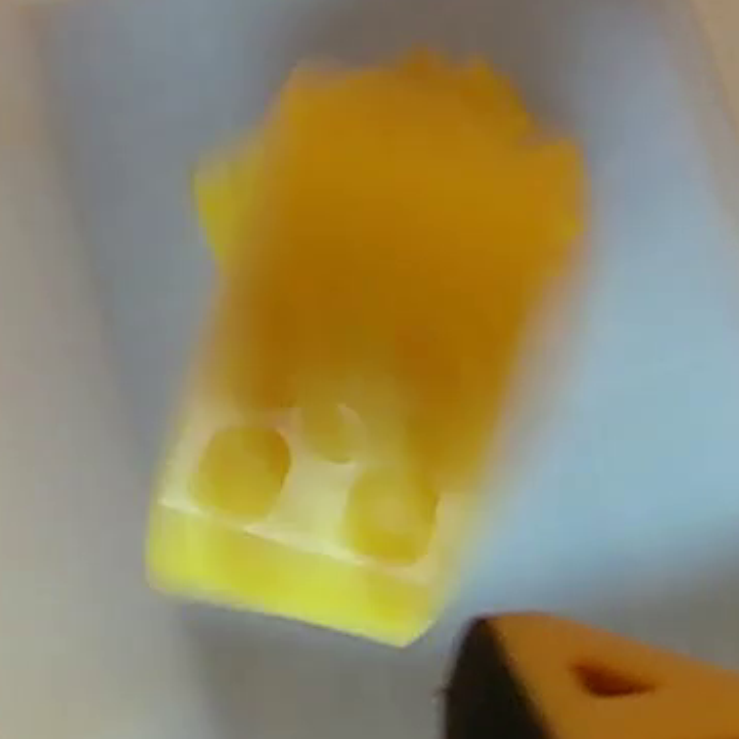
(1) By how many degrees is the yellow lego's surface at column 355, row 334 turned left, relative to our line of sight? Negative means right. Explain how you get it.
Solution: Normal (right, down, forward): (-0.08, 0.05, -1.00)
Result: 5
